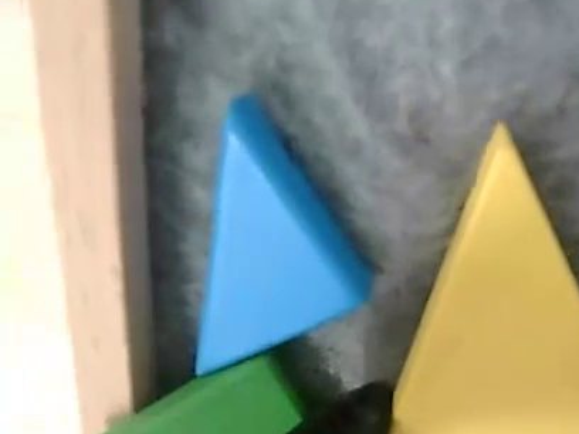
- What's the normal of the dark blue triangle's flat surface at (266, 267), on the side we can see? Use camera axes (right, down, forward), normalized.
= [-0.28, 0.44, -0.85]
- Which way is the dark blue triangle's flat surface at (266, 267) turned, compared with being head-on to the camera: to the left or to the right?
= To the left.
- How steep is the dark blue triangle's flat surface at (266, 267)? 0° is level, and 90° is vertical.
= 1 degree.
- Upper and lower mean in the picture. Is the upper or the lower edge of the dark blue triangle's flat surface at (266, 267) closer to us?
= The upper edge.
